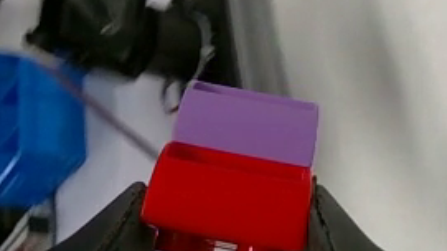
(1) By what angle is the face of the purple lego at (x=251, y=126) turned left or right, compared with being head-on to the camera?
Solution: 5° right
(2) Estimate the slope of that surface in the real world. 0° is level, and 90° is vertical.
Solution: 61°
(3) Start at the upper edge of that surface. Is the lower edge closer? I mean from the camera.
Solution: yes
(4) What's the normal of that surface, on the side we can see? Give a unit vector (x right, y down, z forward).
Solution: [0.03, -0.50, -0.87]
